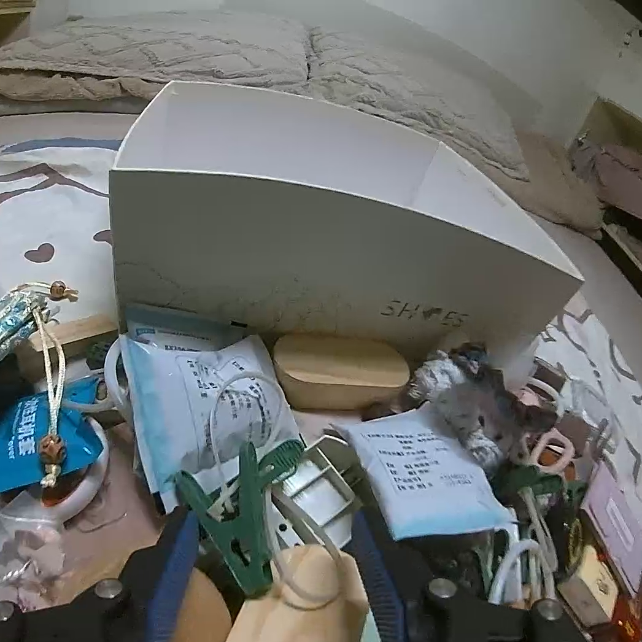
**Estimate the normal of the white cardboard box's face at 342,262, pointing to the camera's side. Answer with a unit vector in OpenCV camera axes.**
(0.20, 0.72, -0.67)

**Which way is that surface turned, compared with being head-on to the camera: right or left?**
Right.

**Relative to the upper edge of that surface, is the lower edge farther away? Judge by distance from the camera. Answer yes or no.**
Yes.

